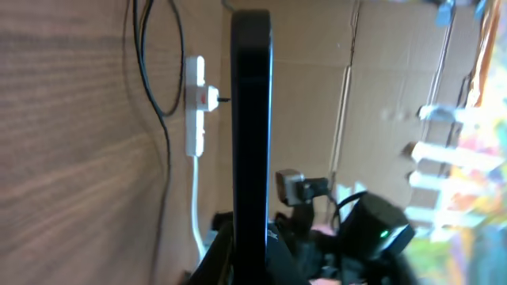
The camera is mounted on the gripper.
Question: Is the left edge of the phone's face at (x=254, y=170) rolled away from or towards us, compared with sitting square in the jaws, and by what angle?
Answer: 2 degrees towards us

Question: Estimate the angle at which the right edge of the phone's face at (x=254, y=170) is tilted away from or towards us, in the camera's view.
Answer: 2 degrees away from us

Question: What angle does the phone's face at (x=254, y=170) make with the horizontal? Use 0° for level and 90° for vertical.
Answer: 85 degrees

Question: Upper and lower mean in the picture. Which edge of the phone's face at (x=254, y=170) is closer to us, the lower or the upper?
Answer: The upper edge

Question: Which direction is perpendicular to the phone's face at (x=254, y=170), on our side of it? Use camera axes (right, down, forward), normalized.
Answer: (0.03, 0.30, -0.95)

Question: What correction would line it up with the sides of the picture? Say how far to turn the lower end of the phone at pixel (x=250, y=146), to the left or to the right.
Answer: 0 degrees

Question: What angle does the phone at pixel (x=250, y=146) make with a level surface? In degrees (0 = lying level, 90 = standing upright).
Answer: 3 degrees

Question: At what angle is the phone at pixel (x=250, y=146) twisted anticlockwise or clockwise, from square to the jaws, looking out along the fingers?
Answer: 0 degrees

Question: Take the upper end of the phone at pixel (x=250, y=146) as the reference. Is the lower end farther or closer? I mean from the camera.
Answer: Farther

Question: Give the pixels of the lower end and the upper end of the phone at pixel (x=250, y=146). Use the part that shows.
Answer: (x=250, y=284) and (x=251, y=9)

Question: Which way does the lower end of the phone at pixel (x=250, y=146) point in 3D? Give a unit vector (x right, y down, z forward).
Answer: (-0.01, 0.95, 0.30)

